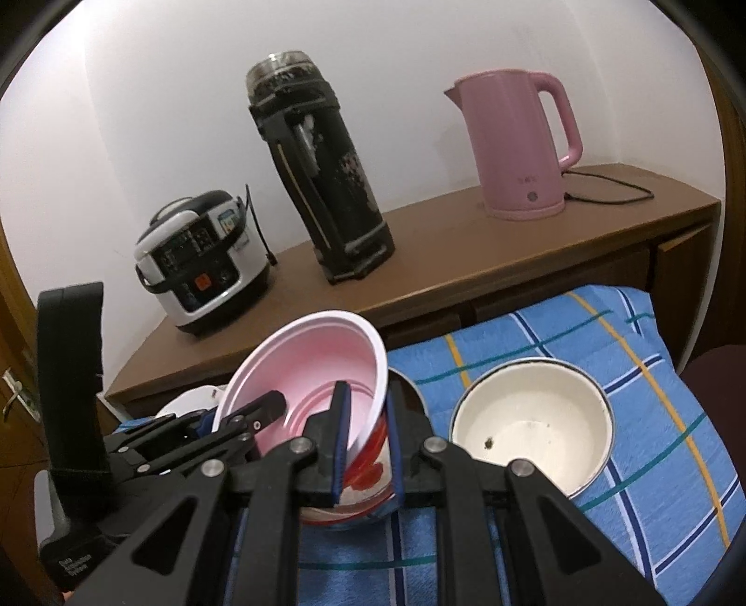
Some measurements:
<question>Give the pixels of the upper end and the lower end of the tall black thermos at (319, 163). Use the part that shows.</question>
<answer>(270, 54) and (367, 276)</answer>
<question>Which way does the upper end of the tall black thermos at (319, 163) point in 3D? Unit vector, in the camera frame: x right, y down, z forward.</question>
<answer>x=-0.34, y=-0.81, z=-0.47</answer>
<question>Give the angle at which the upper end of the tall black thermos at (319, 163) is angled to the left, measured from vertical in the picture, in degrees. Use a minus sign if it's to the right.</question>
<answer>24</answer>
